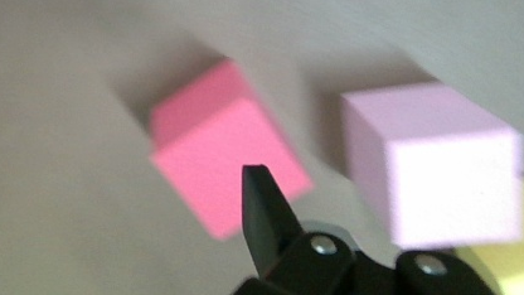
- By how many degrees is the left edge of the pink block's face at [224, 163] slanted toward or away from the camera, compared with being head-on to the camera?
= 6 deg toward the camera
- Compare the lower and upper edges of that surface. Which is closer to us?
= the upper edge
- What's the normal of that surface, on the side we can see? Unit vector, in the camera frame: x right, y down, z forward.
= x=0.16, y=0.49, z=-0.86
